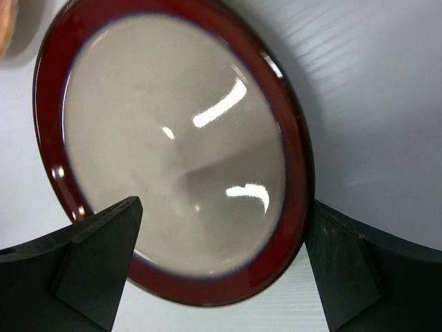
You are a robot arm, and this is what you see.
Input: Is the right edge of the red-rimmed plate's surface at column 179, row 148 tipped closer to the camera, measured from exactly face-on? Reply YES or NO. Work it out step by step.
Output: Normal (right, down, forward): x=-0.43, y=0.31, z=-0.85
Result: YES
